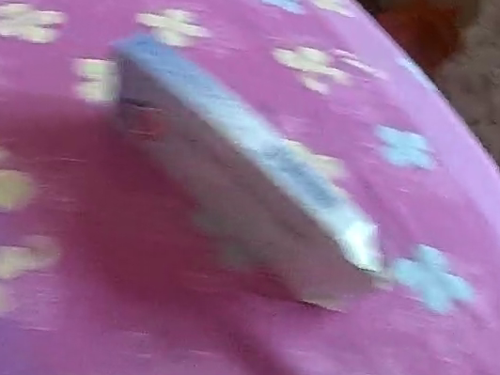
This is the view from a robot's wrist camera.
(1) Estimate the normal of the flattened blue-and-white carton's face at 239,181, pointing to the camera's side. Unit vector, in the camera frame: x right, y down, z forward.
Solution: [-0.66, 0.47, -0.59]
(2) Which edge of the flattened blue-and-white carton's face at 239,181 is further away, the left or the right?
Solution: The left edge.
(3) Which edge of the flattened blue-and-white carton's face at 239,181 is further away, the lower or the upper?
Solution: The lower edge.
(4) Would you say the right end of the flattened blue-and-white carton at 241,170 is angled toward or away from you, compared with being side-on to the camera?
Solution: Toward me.
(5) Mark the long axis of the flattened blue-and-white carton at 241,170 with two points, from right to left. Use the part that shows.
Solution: 363,297 and 107,55
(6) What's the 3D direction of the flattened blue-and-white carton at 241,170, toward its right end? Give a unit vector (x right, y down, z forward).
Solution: [0.70, 0.66, -0.26]
